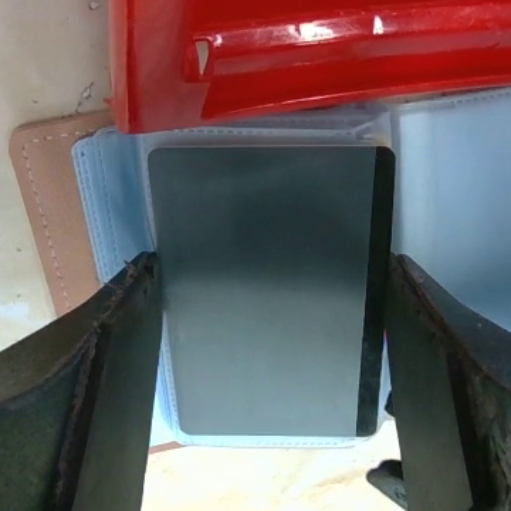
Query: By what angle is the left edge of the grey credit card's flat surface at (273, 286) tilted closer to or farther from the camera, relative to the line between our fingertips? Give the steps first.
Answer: Normal (right, down, forward): [-0.02, 0.50, -0.87]
Line between the fingertips: [1.00, 0.00, -0.03]
Result: 0°
